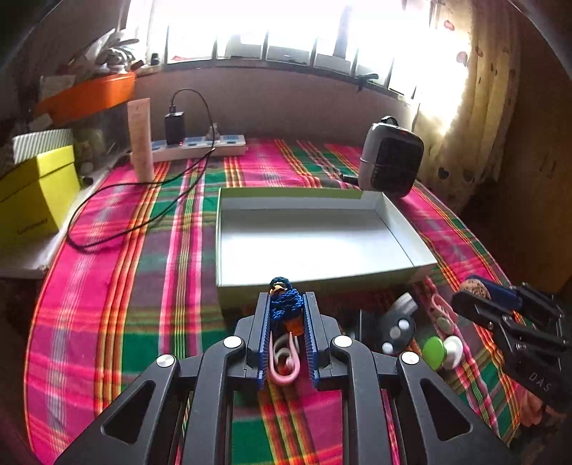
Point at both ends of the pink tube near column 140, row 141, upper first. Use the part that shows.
column 138, row 99 and column 146, row 183
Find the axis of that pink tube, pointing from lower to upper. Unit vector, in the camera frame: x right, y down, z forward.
x=0.11, y=-0.81, z=-0.58
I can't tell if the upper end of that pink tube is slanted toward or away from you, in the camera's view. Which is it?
Toward
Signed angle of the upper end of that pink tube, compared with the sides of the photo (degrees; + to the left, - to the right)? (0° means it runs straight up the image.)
6
